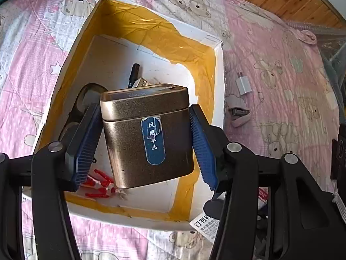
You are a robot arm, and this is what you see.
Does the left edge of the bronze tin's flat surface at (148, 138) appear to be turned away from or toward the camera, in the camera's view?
toward the camera
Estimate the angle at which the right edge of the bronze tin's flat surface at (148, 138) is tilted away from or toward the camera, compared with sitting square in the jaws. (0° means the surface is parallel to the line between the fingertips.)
7 deg away from the camera
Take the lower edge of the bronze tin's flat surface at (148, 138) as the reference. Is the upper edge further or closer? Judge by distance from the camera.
closer
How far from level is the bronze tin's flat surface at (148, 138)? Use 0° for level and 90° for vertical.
25 deg
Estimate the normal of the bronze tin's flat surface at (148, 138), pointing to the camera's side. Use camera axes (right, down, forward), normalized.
(0.28, 0.25, -0.93)
